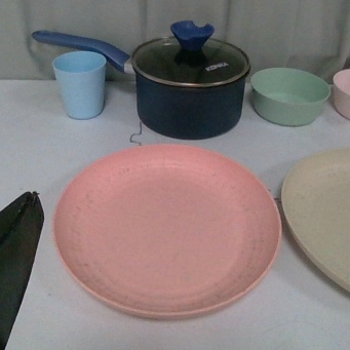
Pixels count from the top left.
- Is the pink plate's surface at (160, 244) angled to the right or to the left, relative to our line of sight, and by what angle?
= 3° right
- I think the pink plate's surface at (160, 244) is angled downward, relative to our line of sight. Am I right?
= no
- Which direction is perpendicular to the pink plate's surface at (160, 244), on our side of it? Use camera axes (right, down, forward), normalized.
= (0.06, -0.78, -0.62)
